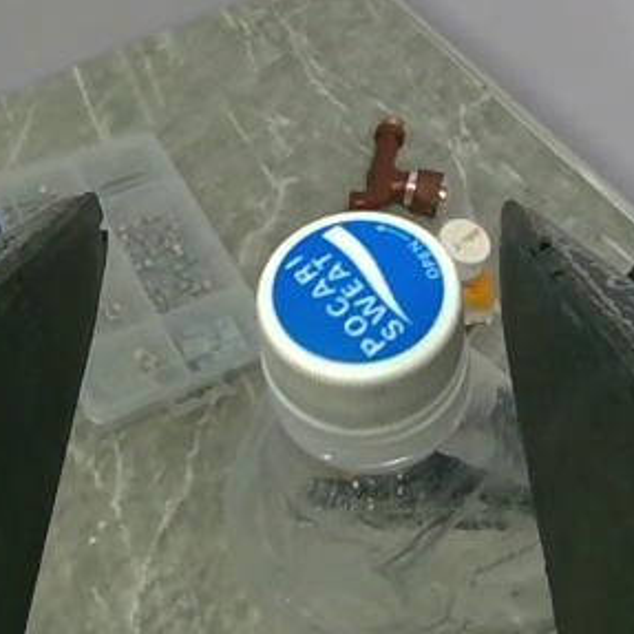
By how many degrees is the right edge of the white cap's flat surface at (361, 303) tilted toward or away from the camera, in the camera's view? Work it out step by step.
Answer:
Normal (right, down, forward): x=-0.12, y=-0.49, z=-0.86
Result: 5 degrees toward the camera
